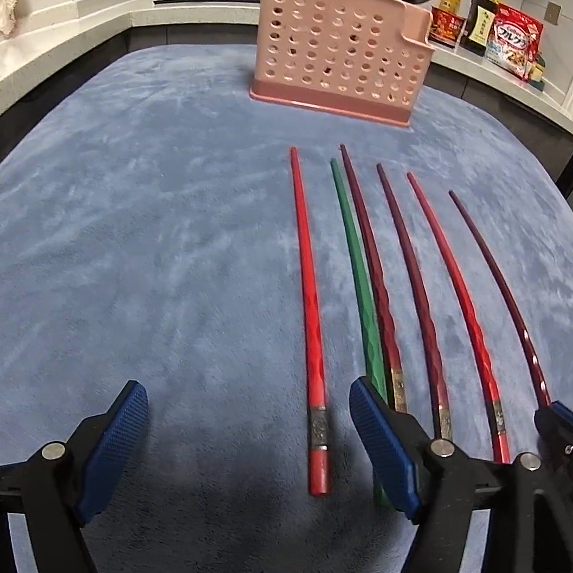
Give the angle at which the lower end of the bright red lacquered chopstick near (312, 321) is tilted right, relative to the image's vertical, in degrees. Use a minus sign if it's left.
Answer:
4
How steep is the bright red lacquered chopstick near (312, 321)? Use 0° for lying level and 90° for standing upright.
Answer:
0°.
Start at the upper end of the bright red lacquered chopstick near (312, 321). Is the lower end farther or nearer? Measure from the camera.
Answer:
Nearer.
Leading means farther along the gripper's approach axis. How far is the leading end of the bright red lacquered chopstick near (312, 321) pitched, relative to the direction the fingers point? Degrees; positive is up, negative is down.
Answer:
41
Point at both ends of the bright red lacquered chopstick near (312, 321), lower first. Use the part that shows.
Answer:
(319, 496) and (292, 147)
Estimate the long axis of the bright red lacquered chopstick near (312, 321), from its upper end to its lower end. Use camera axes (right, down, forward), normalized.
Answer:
x=0.04, y=0.82, z=-0.57
